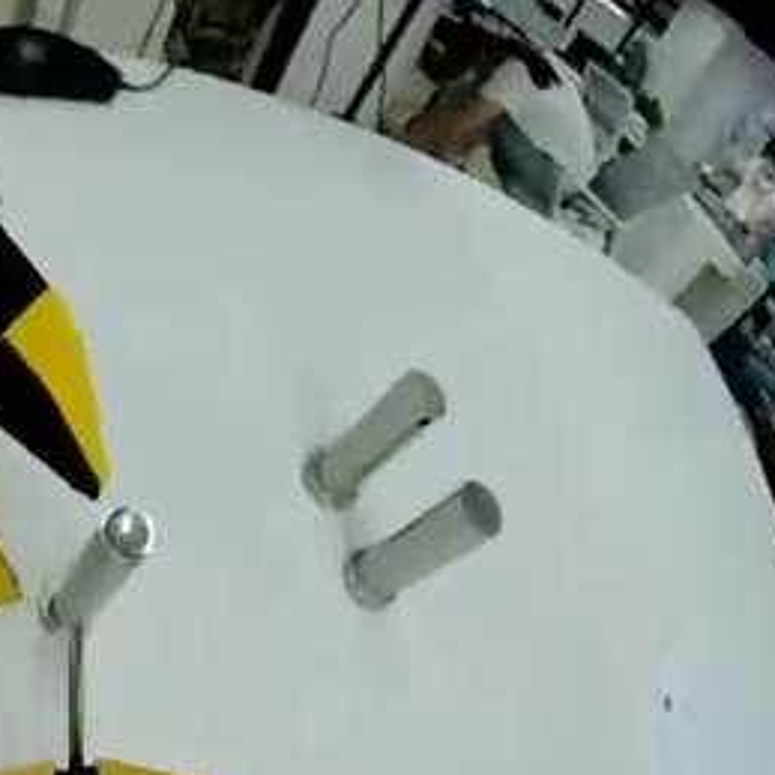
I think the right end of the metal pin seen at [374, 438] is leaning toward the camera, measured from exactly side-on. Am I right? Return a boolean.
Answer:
True
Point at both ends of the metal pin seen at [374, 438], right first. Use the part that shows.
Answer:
[434, 381] and [312, 493]
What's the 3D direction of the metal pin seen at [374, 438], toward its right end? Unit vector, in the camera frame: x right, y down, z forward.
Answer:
(0.60, -0.58, -0.55)
